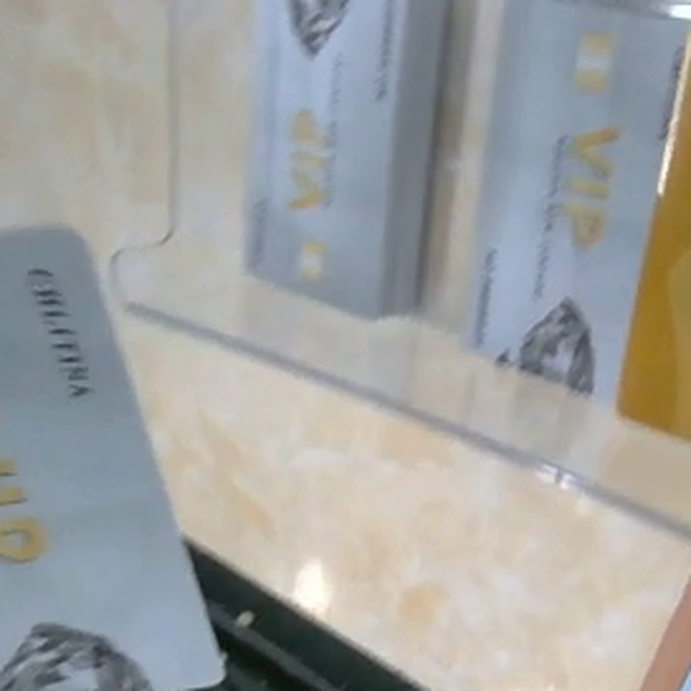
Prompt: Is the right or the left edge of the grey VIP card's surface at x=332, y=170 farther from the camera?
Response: Left.

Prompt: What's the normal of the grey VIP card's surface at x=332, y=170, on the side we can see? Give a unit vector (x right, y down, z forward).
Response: (-0.67, 0.18, -0.72)

